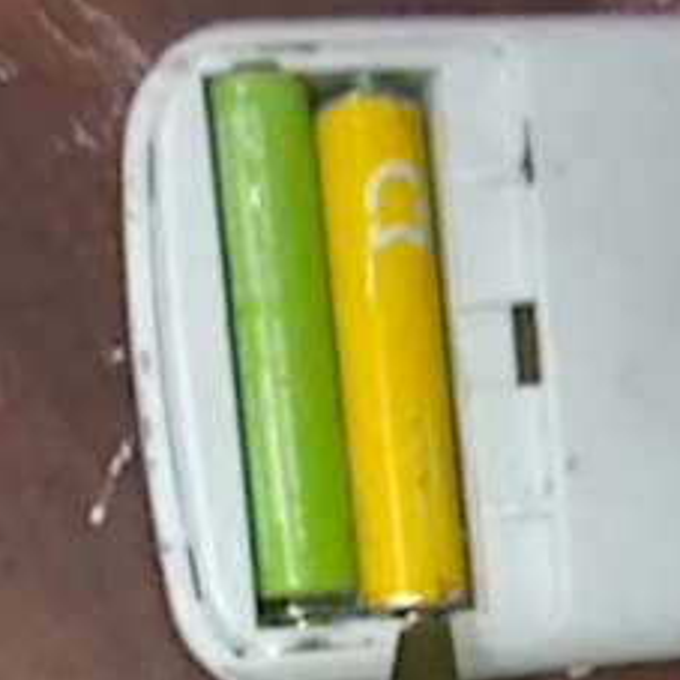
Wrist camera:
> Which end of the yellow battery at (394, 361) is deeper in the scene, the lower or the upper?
Upper.
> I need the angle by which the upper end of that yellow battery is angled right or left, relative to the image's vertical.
6° left.
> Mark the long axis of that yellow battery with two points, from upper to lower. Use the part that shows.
(363, 87) and (422, 615)
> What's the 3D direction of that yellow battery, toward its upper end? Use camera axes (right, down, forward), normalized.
[-0.12, -0.97, 0.20]
